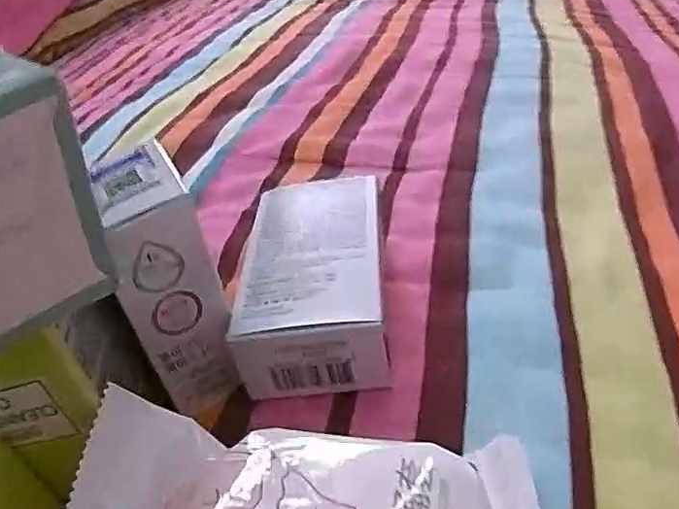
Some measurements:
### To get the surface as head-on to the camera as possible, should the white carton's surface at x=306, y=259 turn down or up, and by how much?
Turn it 52° down

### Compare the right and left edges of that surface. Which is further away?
The left edge

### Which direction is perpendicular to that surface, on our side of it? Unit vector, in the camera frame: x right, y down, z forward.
(-0.14, -0.78, -0.61)

